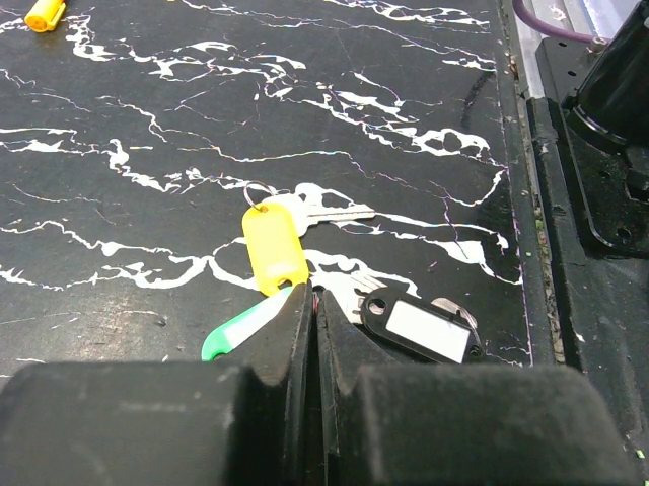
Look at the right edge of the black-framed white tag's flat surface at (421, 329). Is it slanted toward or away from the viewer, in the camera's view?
away from the viewer

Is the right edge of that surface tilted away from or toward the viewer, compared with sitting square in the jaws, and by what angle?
away from the viewer by 4°

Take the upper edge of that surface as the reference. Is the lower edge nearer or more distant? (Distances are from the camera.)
nearer

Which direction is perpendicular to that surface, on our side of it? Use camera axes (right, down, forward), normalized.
(0.08, -0.60, -0.80)

